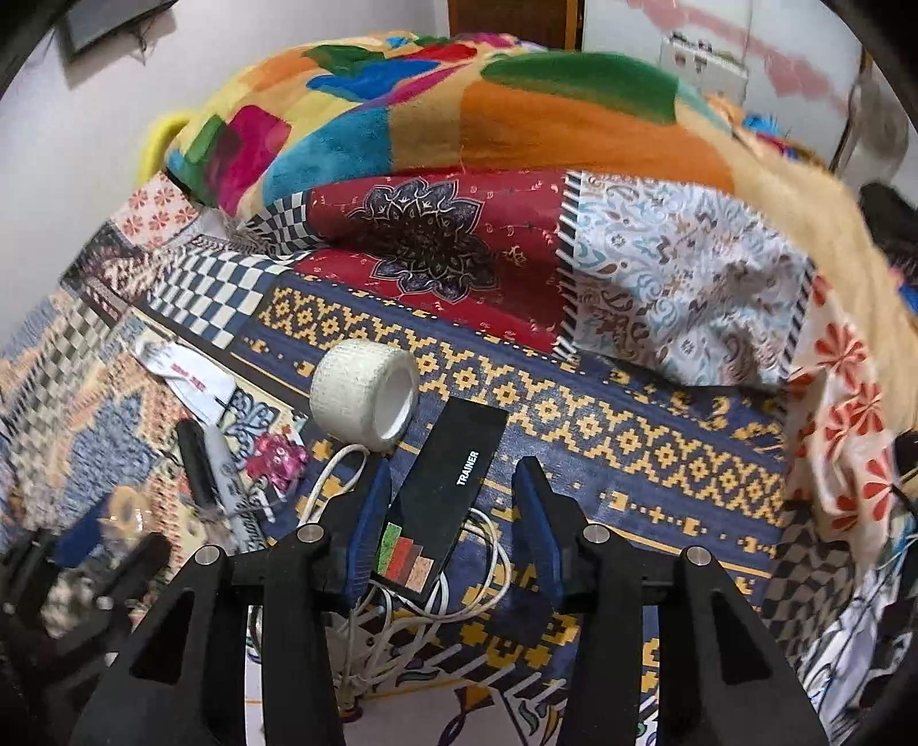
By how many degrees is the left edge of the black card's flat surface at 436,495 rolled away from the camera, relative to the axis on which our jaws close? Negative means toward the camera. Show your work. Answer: Normal (right, down, forward): (-0.08, -0.54, -0.84)
Line between the fingertips: (1.00, 0.00, 0.03)
Result: 6
